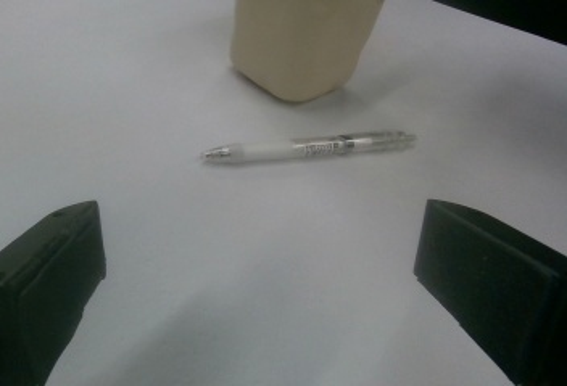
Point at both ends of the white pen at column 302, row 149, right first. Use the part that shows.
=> column 416, row 138 and column 202, row 158
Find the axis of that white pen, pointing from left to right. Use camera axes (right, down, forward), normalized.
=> [0.90, -0.12, 0.43]
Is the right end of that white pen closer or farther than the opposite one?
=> farther
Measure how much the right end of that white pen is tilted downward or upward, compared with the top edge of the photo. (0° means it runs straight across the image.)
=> 5° upward
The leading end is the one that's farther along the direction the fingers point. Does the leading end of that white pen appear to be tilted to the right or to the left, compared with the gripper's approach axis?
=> to the right
